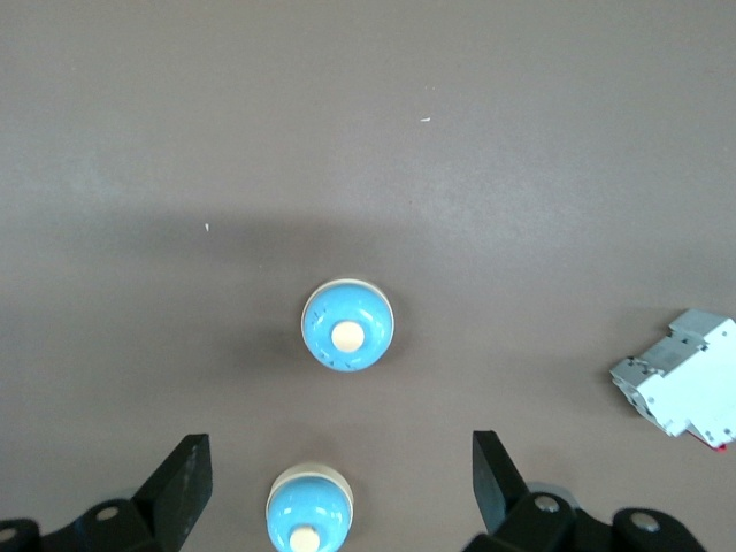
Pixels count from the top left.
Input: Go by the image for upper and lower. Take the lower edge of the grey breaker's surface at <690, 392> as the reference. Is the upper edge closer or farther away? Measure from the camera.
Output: closer
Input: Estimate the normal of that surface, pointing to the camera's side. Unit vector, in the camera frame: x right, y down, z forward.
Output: (-0.02, 0.12, -0.99)
